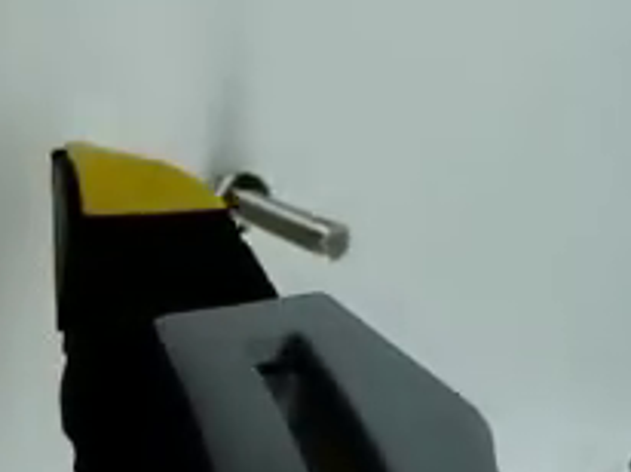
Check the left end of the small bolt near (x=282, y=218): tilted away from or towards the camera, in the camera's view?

Away from the camera.

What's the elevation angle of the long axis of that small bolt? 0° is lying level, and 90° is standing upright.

87°.

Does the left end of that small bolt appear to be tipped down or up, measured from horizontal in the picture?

Up.

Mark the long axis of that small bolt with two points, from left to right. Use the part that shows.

(x=218, y=183) and (x=347, y=250)

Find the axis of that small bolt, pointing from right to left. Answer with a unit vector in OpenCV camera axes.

(-0.53, -0.29, 0.80)

